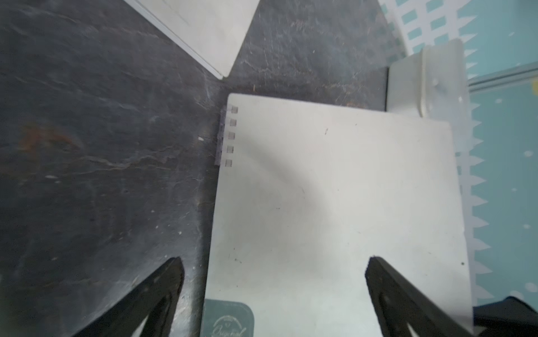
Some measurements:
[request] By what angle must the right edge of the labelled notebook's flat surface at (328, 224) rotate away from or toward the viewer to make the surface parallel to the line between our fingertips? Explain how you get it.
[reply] Normal (right, down, forward): [0.09, -0.11, -0.99]
Line between the fingertips: [1.00, 0.00, -0.02]
Result: Turn it 6 deg toward the viewer.
